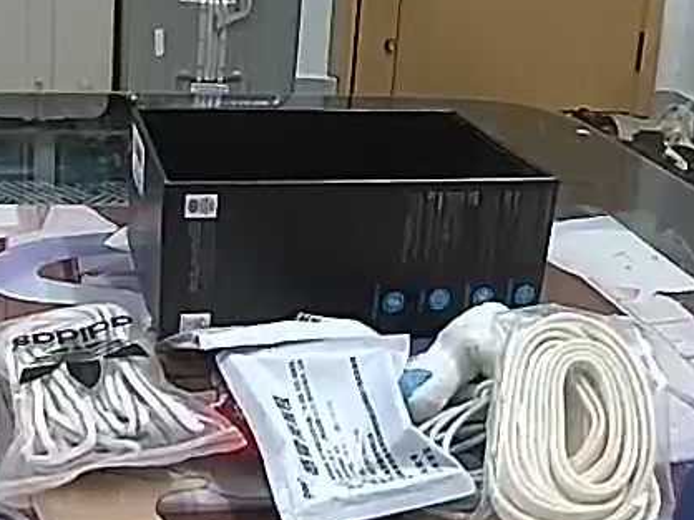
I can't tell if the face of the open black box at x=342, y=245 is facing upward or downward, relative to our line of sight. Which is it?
Downward
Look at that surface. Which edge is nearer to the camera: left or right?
The left edge
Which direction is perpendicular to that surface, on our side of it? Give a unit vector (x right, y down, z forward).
(0.30, 0.39, -0.87)
